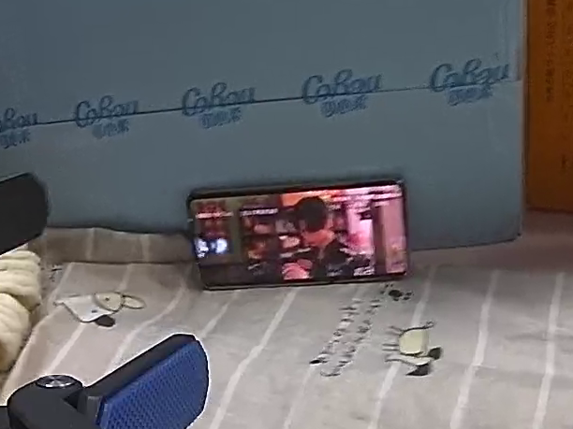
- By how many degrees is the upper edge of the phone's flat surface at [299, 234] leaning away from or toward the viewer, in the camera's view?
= toward by 15 degrees
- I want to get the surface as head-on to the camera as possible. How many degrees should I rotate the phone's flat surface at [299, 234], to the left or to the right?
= turn it right by 8 degrees
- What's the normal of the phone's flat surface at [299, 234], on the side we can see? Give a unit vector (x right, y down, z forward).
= x=-0.15, y=0.23, z=-0.96
